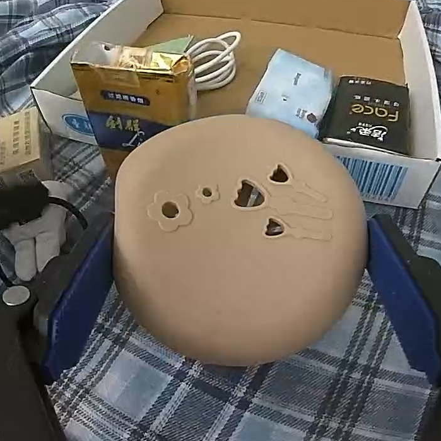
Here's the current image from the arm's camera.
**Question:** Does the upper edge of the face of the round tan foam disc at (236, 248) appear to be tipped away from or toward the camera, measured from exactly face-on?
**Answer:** away from the camera

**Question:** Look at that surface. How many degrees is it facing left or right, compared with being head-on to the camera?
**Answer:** 1 deg left

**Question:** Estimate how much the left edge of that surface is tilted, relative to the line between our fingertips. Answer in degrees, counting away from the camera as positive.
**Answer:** 1

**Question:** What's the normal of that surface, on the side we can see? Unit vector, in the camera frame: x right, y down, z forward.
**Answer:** x=-0.05, y=-0.37, z=-0.93

